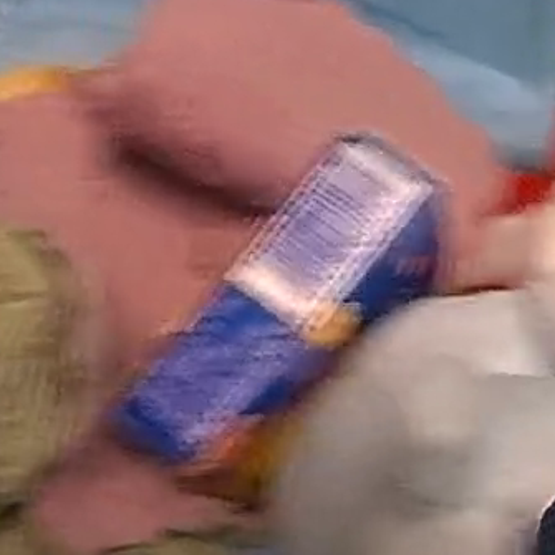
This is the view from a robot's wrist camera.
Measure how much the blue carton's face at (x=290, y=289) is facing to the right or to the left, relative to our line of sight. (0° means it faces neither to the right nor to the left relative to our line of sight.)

14° left

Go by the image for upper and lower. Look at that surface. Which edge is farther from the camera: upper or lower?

Upper

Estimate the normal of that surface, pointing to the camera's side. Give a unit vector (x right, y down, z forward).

x=-0.24, y=-0.27, z=-0.93

